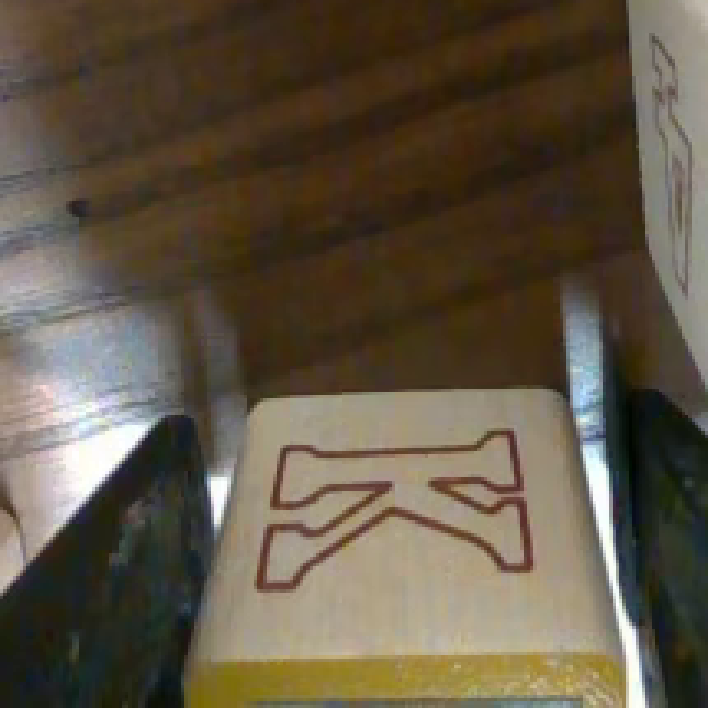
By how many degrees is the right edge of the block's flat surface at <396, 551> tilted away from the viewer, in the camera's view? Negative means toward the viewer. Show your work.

Normal (right, down, forward): x=-0.10, y=-0.83, z=-0.55
Result: -7

